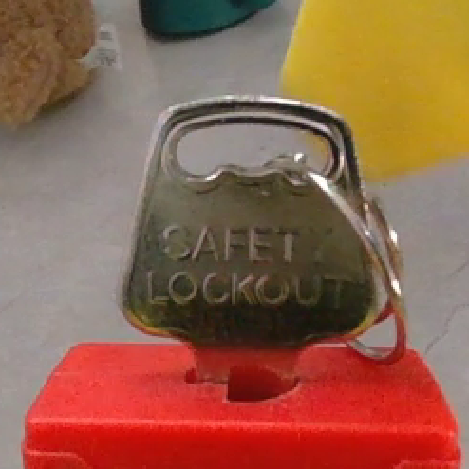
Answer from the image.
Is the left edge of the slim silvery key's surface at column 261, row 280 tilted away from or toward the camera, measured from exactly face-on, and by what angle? 4 degrees away.
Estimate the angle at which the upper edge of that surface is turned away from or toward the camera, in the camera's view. 8 degrees away.
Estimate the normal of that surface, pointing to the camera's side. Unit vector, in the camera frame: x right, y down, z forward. x=-0.10, y=-0.20, z=-0.97
